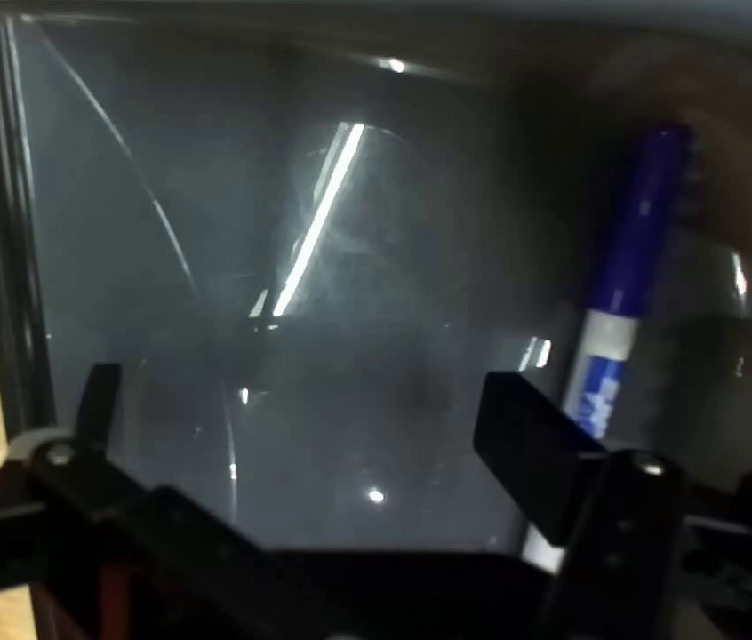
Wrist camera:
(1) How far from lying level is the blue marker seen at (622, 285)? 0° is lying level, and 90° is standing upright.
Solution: 5°.
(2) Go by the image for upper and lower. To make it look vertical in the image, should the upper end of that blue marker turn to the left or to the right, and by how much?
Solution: Turn it 17° left.
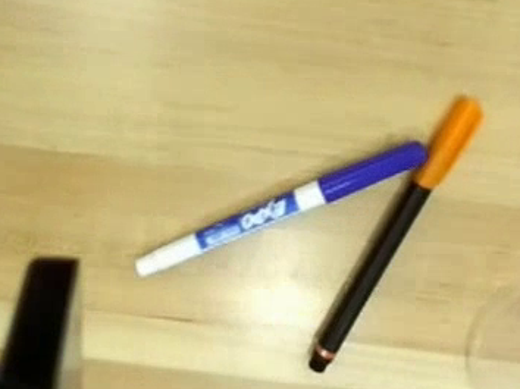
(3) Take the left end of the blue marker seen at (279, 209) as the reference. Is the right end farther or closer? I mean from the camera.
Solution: Closer.
